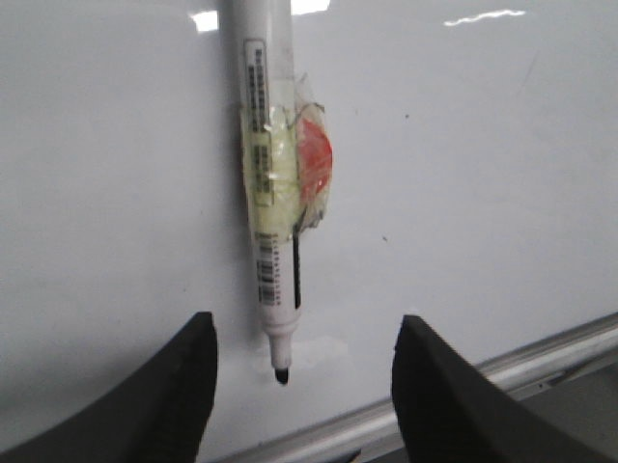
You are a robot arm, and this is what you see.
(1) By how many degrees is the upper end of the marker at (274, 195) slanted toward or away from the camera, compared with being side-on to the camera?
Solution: toward by 19 degrees
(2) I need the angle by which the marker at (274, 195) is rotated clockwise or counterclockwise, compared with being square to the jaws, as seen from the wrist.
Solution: counterclockwise by 4 degrees
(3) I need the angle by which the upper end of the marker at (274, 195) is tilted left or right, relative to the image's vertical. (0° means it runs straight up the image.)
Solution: left by 3 degrees
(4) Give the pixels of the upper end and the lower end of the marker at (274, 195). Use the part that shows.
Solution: (263, 0) and (283, 384)
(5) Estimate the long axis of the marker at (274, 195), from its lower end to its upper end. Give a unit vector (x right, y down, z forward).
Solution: [-0.03, -0.94, -0.35]
